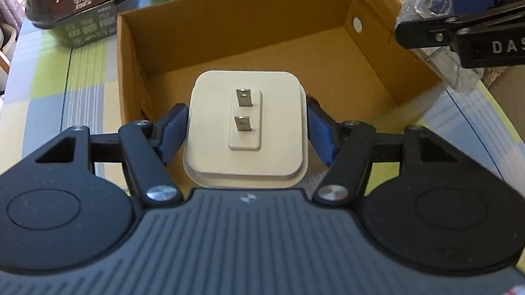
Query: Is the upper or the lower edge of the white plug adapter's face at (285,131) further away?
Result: Upper.
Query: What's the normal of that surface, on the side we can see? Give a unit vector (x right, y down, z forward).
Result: (0.03, -0.33, -0.94)
